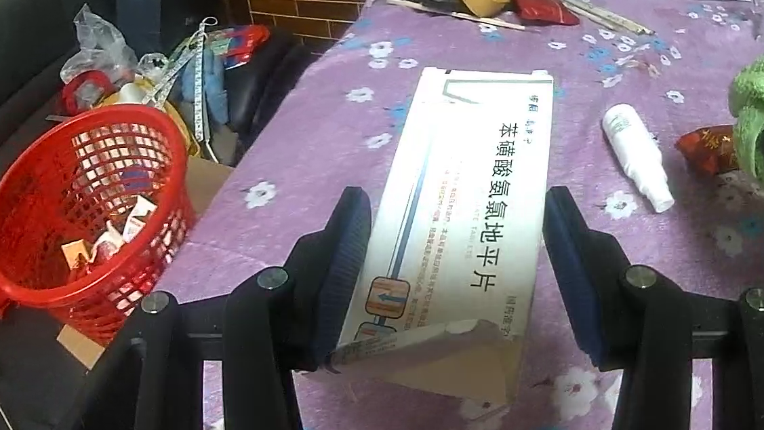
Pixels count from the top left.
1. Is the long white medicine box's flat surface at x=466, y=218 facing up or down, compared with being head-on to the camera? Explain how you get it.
Normal (right, down, forward): [-0.29, -0.46, -0.84]
Result: up
